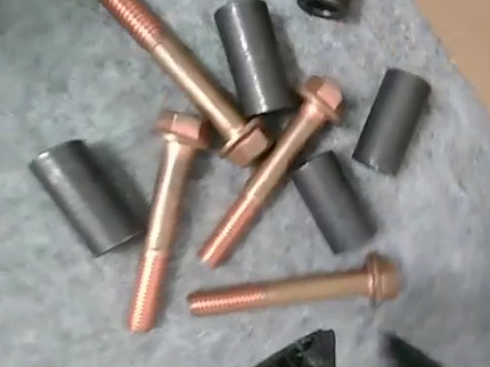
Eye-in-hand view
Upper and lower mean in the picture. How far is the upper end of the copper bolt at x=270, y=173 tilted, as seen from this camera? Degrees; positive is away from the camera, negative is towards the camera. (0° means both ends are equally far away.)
-5
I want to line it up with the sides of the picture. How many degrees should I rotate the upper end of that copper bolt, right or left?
turn it 36 degrees left
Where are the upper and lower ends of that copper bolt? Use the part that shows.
x=335, y=83 and x=206, y=263
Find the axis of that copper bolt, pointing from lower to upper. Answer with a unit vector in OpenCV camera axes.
x=0.57, y=-0.81, z=-0.13
